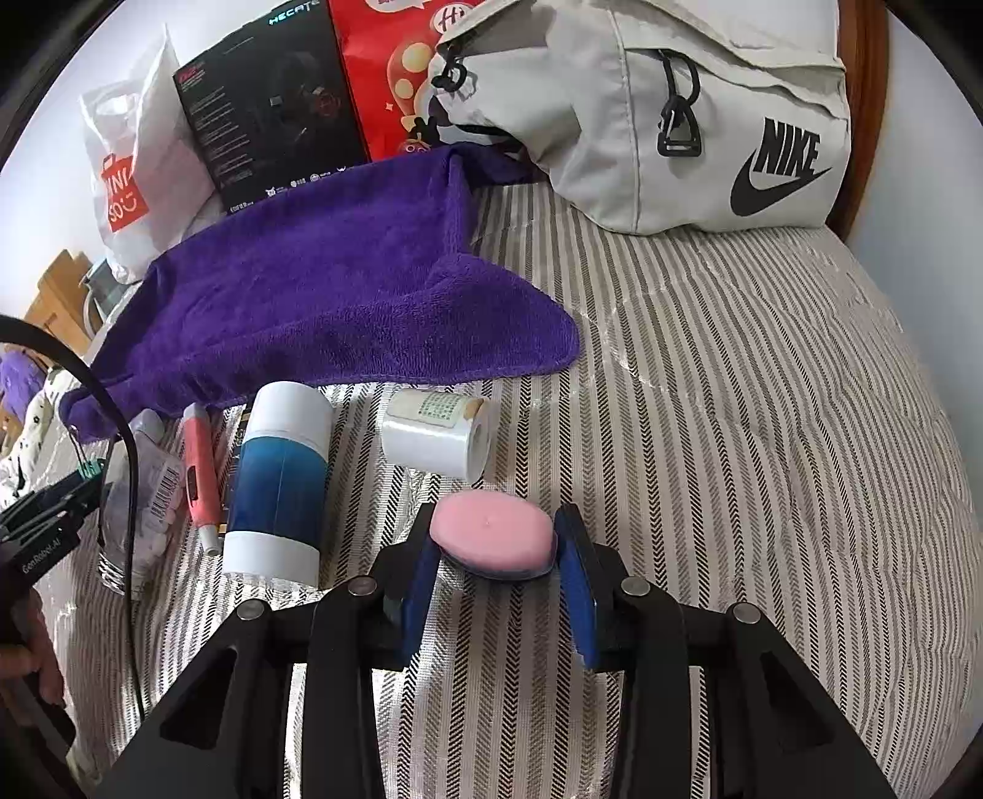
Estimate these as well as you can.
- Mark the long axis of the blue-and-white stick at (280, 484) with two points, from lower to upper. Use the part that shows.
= (268, 586) and (302, 383)
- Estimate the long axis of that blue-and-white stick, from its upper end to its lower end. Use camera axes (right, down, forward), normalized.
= x=0.08, y=0.81, z=-0.59
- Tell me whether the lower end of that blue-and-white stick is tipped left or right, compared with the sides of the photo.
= Left.
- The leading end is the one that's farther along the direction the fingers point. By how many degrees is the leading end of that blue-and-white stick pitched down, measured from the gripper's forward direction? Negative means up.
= -42
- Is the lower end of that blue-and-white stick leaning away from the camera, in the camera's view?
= No.
